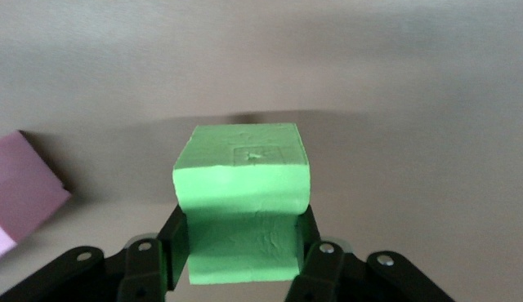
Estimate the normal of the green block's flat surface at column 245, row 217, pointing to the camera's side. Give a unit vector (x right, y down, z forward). x=0.02, y=0.38, z=-0.92
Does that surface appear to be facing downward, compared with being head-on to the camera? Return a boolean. True
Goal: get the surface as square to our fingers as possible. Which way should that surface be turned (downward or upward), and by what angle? Turn it 10 degrees upward.
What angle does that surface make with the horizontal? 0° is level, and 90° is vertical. 1 degree.
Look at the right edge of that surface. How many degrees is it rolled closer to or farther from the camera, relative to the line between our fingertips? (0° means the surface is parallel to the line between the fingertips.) 1 degree farther from the camera.
